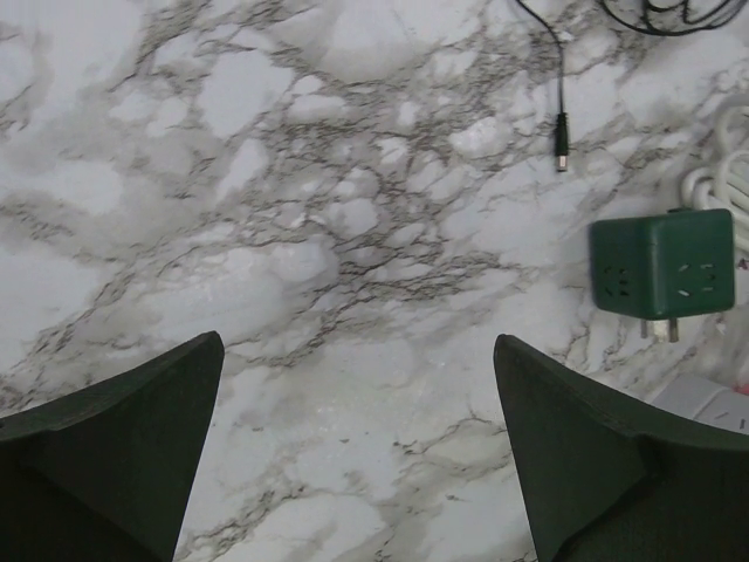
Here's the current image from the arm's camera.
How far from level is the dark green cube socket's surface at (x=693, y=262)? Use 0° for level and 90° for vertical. 3°
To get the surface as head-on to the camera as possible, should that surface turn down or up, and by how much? turn it up by 2°
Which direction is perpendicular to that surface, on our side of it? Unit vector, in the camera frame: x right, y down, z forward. [0.07, 0.06, -1.00]
